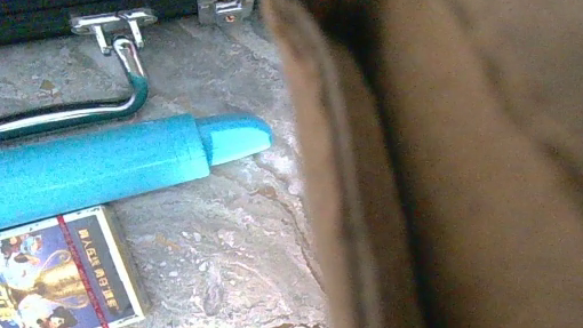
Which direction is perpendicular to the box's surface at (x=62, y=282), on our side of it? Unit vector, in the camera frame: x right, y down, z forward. (0.14, -0.11, -0.98)
